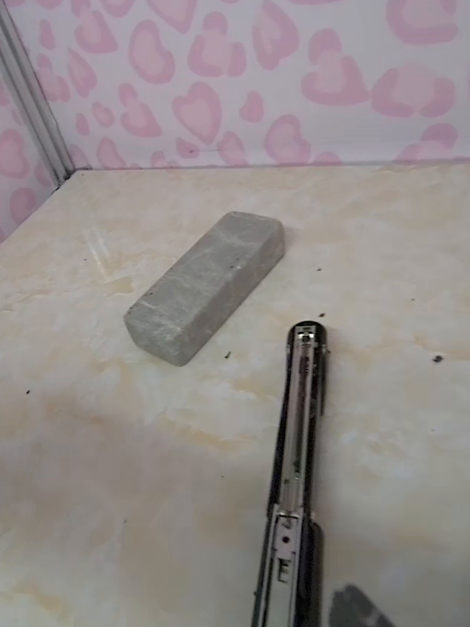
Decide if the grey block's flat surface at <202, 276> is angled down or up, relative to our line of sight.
Up.
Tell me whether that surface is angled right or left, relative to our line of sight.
Left.
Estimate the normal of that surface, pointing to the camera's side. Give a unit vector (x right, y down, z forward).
x=-0.21, y=-0.72, z=-0.66
